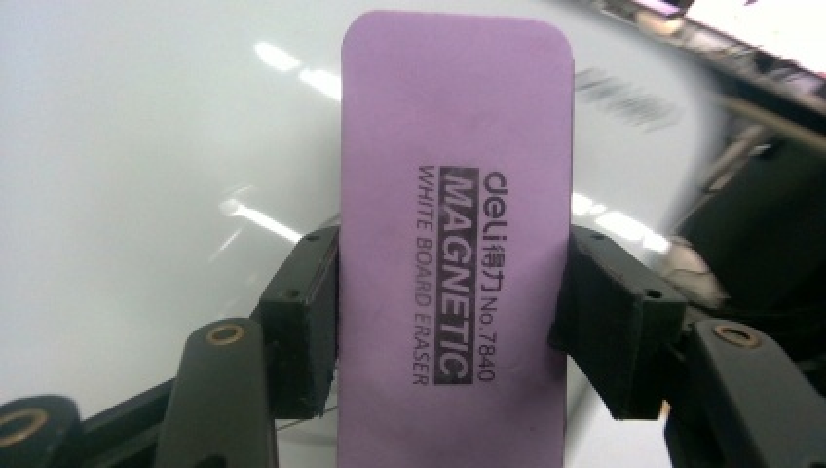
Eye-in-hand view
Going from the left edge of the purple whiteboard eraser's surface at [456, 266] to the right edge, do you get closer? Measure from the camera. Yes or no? No.
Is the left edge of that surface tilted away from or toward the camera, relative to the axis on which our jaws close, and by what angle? 4° toward the camera.
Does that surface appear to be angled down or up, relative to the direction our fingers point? Up.
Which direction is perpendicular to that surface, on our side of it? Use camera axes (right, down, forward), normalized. x=0.07, y=0.07, z=-0.99
